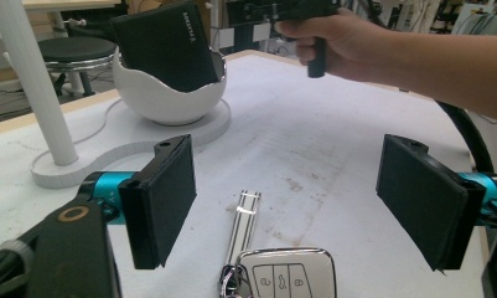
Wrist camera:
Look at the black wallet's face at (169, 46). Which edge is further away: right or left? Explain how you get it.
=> Normal (right, down, forward): (0.46, 0.27, -0.84)
Result: Right
